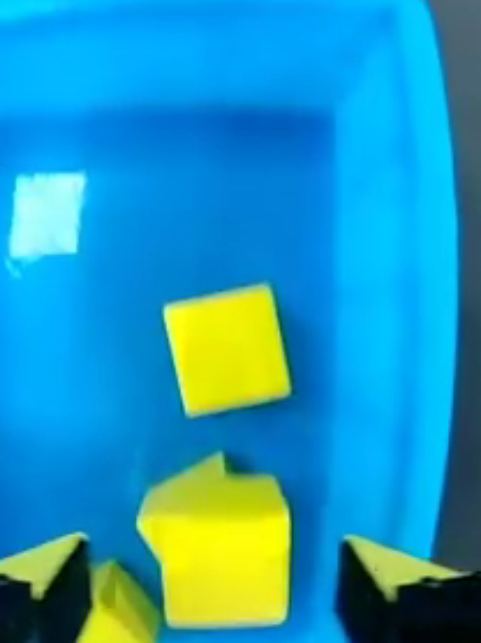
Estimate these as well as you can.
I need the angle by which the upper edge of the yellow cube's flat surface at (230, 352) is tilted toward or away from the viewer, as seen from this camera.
Toward by 6 deg
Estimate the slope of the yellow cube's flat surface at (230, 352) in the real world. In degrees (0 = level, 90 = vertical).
3 deg
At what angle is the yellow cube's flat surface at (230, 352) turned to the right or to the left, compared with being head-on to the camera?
Right by 2 deg
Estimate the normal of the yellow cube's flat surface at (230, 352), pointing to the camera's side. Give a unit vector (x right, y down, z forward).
x=0.06, y=0.05, z=-1.00
